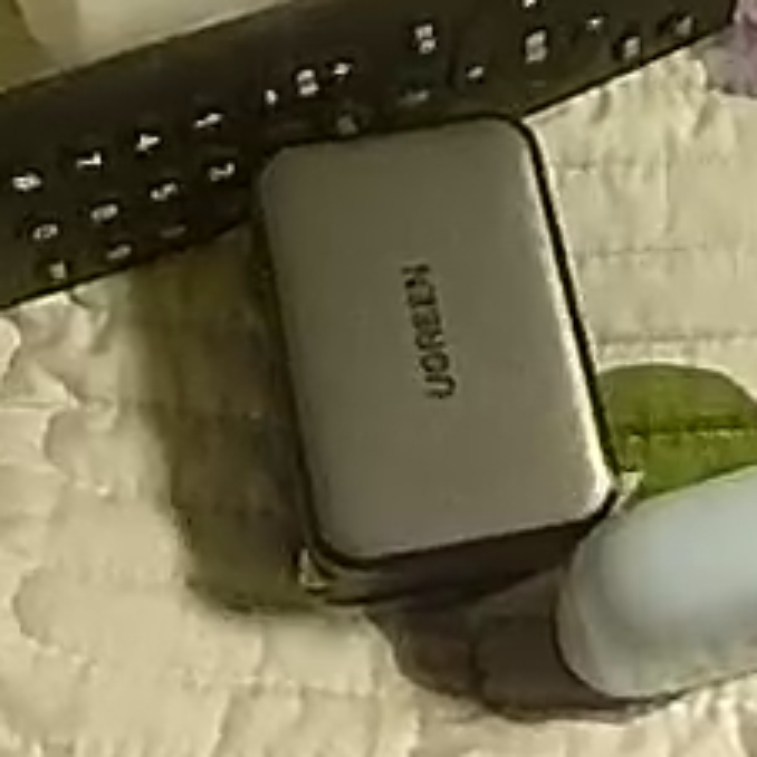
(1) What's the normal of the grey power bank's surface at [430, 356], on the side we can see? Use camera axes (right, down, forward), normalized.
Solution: [0.04, -0.25, -0.97]
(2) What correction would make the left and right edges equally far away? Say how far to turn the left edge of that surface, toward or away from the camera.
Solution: turn it 4 degrees away from the camera
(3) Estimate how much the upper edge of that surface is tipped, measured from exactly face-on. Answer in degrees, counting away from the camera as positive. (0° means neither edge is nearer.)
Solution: 15
